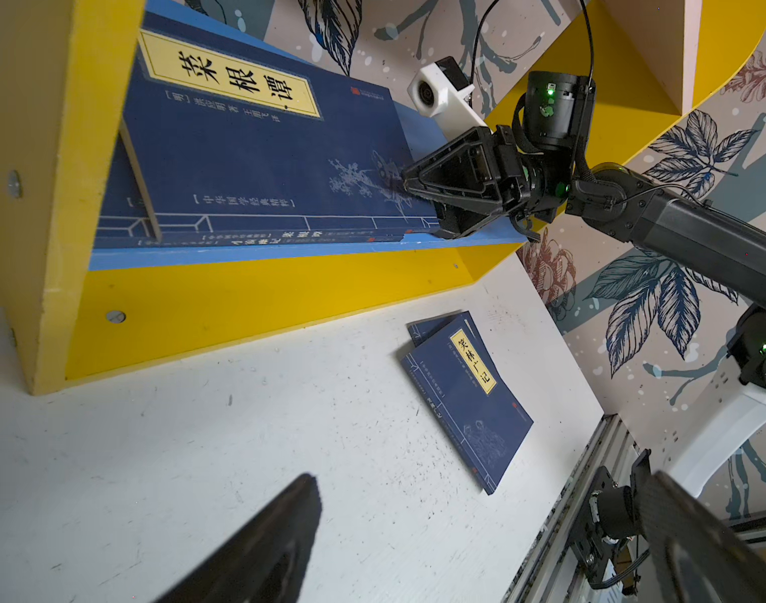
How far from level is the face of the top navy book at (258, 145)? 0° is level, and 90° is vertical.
9°.

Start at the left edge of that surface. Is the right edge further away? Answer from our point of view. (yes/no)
Yes.

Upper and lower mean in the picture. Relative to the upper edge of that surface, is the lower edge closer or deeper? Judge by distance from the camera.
Closer.

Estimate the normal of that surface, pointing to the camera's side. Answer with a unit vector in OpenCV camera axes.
[0.55, -0.35, -0.76]

